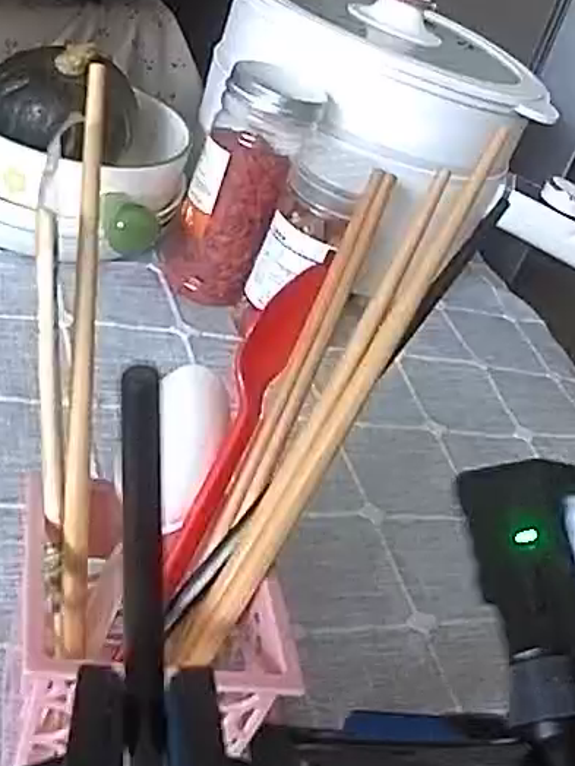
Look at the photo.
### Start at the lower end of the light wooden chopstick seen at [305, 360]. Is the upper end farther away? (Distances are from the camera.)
yes

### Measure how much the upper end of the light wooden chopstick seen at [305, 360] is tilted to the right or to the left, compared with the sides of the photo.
right by 24 degrees

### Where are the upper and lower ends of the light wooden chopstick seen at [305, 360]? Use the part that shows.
[386, 172] and [221, 547]

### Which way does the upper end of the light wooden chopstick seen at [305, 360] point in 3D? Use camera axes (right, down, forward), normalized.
[0.40, -0.91, 0.10]

